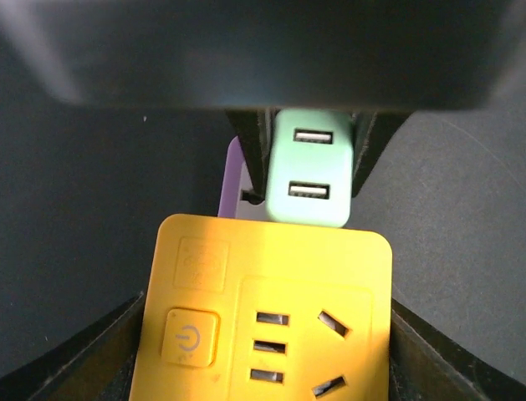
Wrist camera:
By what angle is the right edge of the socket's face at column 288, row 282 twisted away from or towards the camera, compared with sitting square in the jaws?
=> towards by 3°
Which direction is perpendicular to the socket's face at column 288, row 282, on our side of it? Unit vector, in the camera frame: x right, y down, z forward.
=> x=-0.06, y=-0.27, z=-0.96
